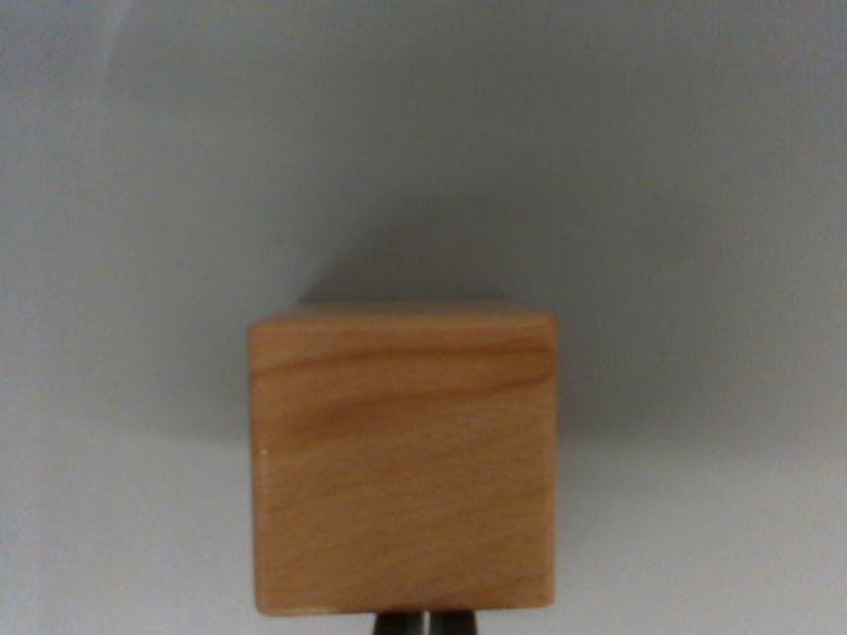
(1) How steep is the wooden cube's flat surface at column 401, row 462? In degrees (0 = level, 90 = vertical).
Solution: 1 degree
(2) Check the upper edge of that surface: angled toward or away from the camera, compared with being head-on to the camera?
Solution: toward
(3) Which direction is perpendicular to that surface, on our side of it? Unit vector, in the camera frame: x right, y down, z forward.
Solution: [0.01, 0.08, -1.00]
